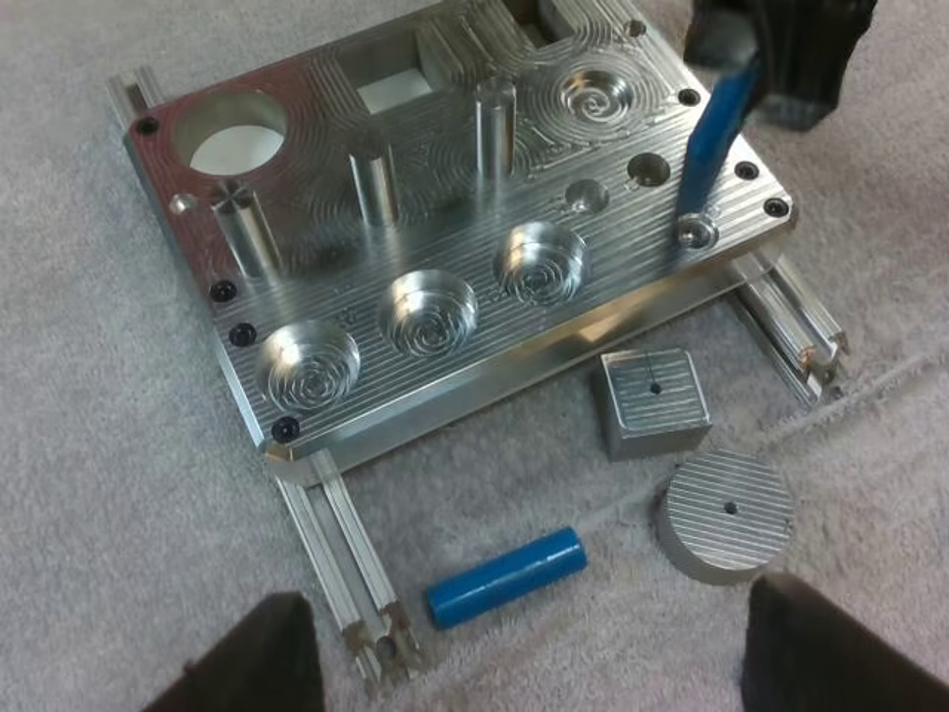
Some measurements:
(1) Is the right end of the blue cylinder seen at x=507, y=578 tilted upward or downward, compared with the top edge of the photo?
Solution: up
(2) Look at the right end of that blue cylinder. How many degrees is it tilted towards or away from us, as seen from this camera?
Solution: 7° away
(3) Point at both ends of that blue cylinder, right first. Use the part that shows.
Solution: x=581, y=545 and x=431, y=612
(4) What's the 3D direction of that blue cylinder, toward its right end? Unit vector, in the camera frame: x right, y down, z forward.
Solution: (0.92, -0.36, 0.18)
